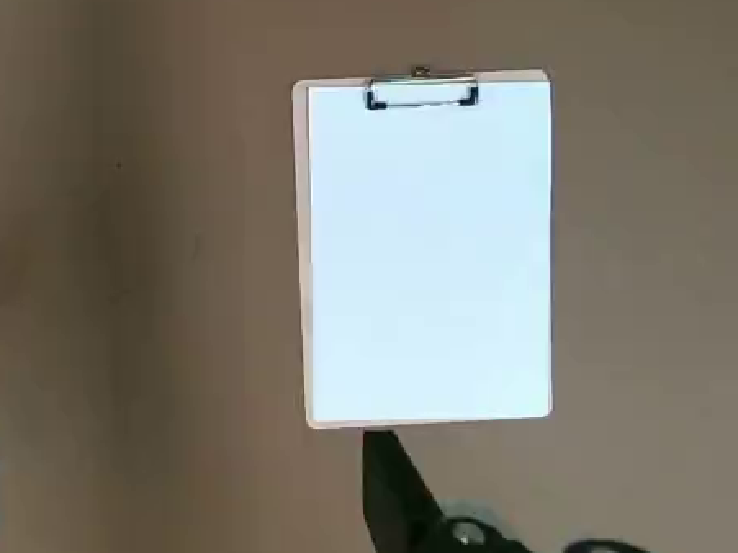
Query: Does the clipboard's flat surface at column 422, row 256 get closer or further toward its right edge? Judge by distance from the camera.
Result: further
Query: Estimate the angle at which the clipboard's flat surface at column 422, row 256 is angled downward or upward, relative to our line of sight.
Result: downward by 7°
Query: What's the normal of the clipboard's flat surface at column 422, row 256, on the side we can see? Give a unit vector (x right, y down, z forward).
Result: x=0.23, y=0.16, z=-0.96
